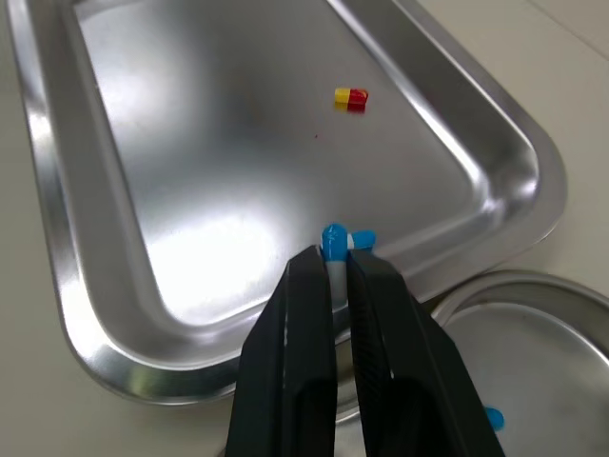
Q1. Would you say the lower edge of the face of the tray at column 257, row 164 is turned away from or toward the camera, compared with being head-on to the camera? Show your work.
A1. Normal (right, down, forward): [0.04, -0.46, -0.89]
Result: toward

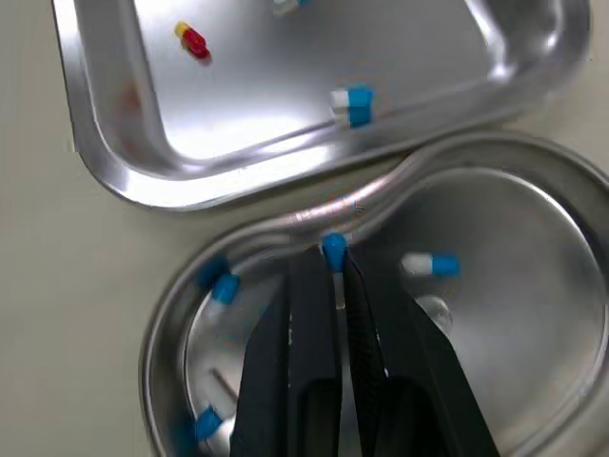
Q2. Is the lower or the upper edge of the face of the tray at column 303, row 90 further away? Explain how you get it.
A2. Normal (right, down, forward): [-0.03, -0.27, -0.96]
Result: upper

